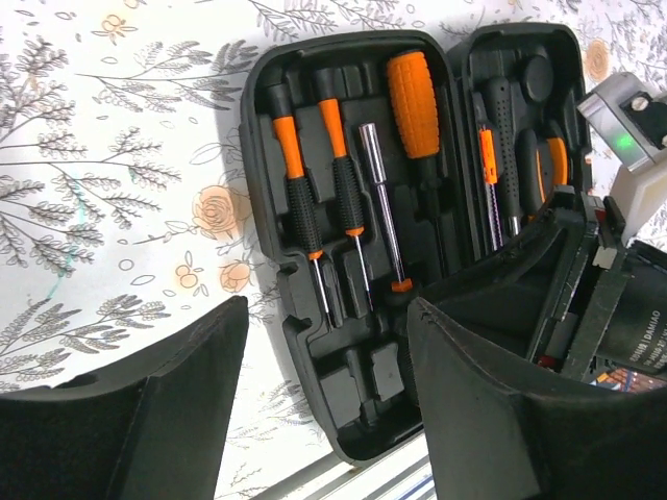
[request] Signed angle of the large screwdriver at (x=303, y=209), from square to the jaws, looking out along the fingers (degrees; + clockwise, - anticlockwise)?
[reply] -15
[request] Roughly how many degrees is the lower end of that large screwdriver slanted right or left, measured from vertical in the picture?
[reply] 13° right
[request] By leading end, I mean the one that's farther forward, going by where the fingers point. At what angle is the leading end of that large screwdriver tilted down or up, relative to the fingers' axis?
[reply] 52° up
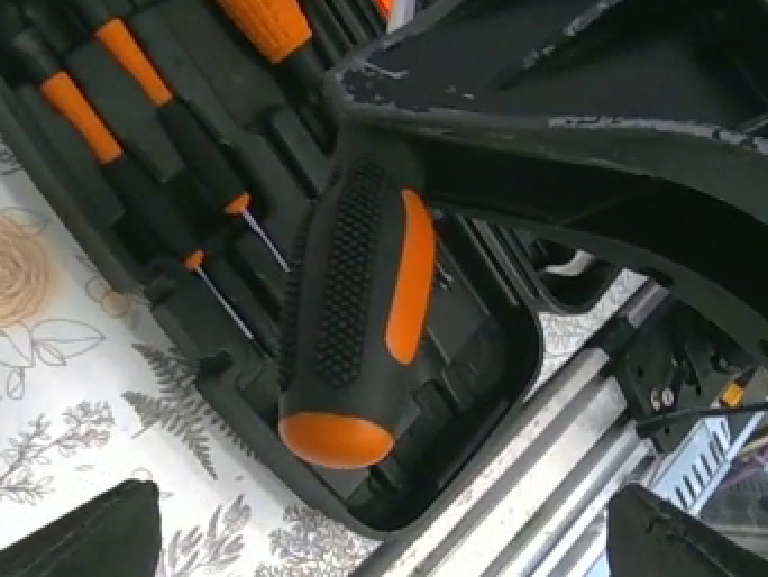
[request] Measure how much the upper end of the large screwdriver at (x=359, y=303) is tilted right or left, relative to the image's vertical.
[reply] 10° right
